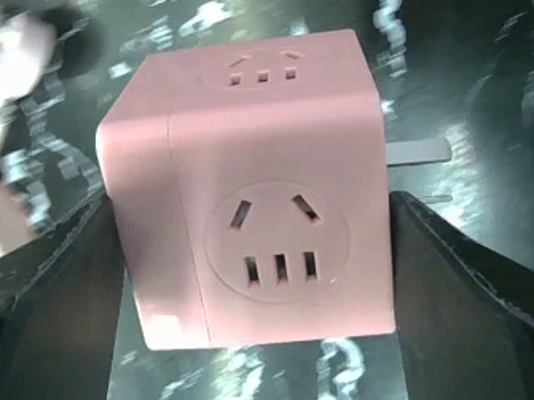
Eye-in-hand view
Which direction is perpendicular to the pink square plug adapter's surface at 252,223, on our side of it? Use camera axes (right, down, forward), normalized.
x=-0.06, y=0.44, z=-0.90
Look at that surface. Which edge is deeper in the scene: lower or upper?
Lower
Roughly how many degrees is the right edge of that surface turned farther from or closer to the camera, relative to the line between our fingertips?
Closer by 3 degrees
